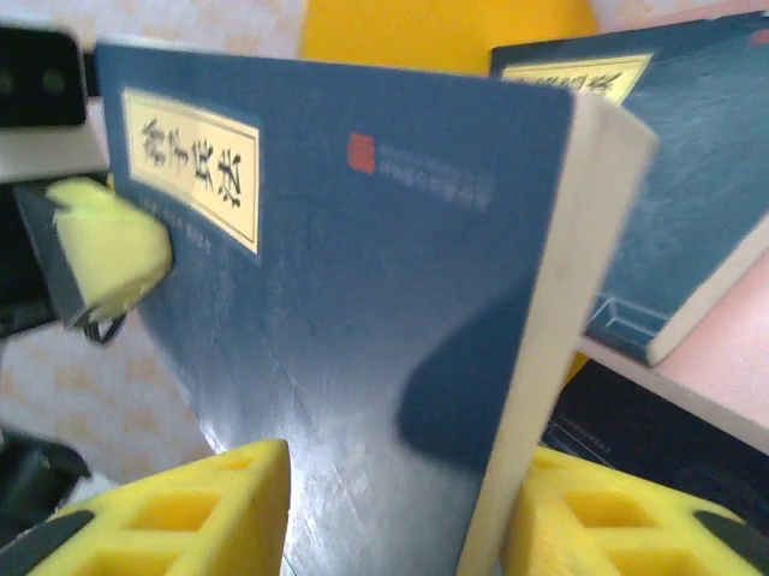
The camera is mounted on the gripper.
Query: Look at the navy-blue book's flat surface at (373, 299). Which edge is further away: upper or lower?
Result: Lower
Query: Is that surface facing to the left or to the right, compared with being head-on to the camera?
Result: Left
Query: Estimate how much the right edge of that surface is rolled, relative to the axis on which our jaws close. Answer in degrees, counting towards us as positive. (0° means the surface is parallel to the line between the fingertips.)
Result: 49
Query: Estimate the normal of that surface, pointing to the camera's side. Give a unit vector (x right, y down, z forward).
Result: x=-0.76, y=0.18, z=-0.62
